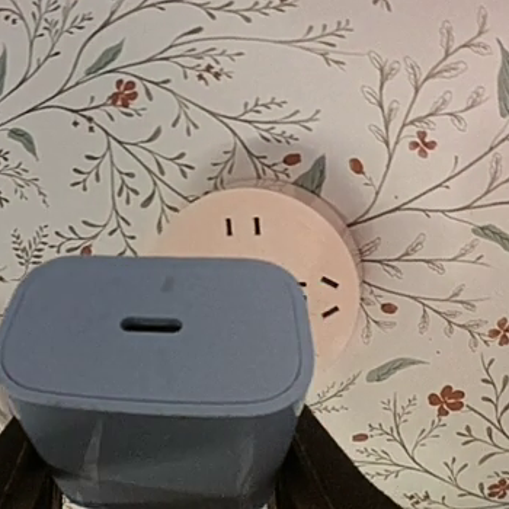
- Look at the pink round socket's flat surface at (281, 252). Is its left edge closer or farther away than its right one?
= farther away
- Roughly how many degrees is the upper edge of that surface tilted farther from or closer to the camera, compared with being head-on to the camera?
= closer to the camera by 15°
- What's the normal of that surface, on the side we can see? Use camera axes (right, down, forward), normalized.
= x=-0.23, y=0.25, z=-0.94
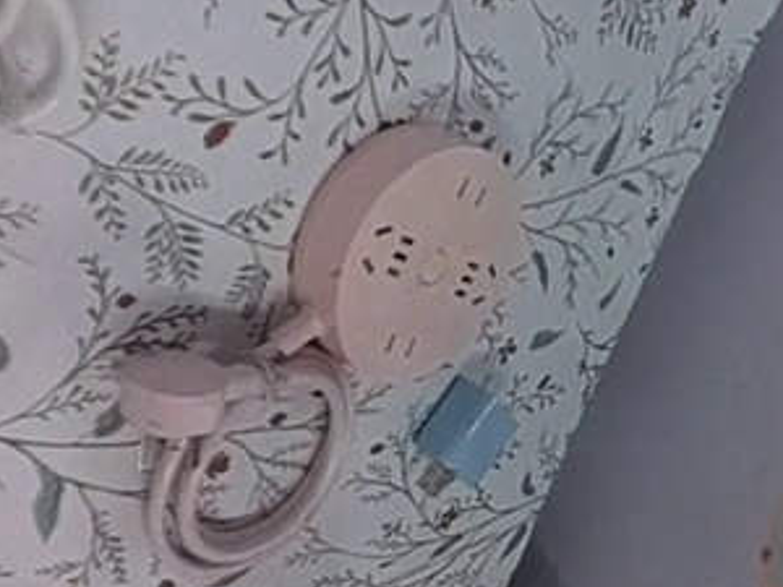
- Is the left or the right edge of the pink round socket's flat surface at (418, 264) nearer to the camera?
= the left edge
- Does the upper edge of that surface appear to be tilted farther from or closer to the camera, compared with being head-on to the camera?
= closer to the camera
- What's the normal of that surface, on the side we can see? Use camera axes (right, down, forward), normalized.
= x=0.66, y=0.40, z=-0.63
